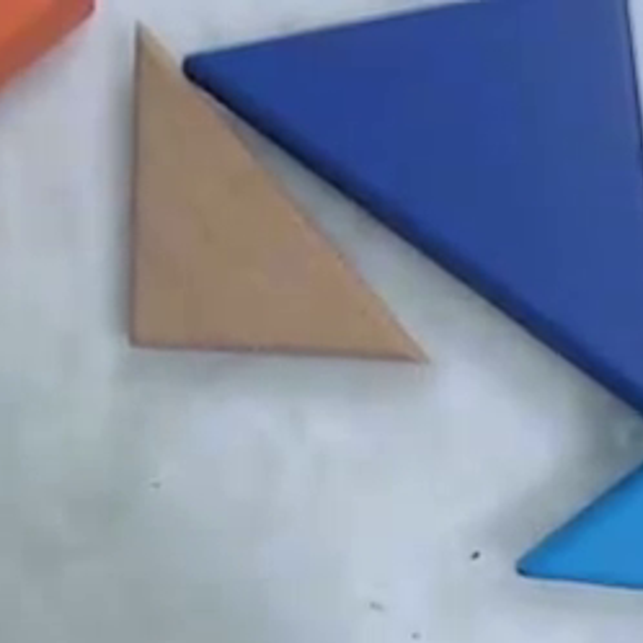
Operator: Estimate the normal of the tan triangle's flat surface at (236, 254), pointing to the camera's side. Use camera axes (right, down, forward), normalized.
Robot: (-0.10, -0.03, -0.99)
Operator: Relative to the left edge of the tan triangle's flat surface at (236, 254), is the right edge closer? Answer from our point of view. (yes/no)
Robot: yes
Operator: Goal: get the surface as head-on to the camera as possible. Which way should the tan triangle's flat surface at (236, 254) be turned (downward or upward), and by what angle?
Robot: turn it 4 degrees down
